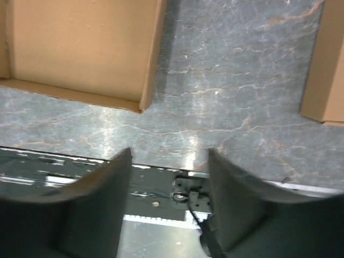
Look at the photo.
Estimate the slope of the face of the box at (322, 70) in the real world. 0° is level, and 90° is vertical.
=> 89°
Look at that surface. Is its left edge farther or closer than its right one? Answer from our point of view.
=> Farther
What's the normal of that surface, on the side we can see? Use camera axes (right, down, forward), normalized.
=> x=-1.00, y=-0.07, z=0.00
